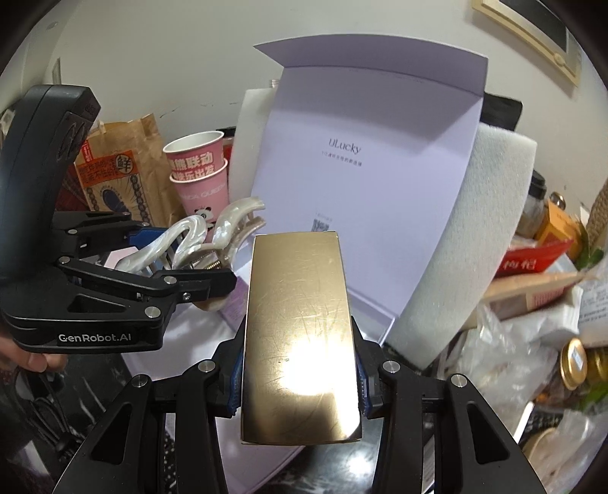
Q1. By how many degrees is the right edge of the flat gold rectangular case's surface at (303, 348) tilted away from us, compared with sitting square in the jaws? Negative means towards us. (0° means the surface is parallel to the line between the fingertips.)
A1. -3

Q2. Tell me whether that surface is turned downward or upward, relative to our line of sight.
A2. up

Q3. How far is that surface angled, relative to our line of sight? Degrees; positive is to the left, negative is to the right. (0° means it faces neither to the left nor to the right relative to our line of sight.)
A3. 2

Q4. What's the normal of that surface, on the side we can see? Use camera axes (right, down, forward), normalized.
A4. [-0.04, -0.63, -0.78]

